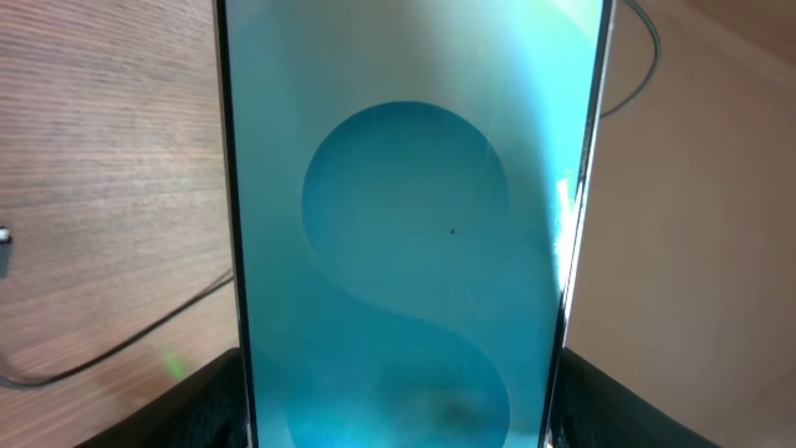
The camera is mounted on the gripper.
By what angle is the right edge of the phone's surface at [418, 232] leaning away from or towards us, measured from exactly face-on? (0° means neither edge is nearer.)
3° away
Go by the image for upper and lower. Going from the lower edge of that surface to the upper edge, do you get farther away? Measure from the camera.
No
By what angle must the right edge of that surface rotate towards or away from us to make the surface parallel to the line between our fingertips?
Turn it 1° towards us
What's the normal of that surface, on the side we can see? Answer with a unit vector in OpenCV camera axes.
[0.01, 0.27, -0.96]
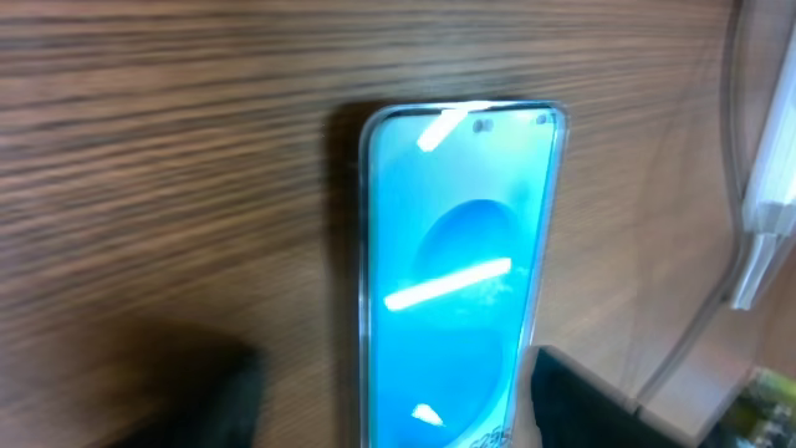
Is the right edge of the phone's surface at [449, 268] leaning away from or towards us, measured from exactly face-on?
Away
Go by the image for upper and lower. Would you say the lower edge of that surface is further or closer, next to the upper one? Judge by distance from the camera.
Further
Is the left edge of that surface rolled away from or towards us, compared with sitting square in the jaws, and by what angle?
33° towards
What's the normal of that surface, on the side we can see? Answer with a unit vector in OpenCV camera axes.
[0.55, 0.32, -0.78]
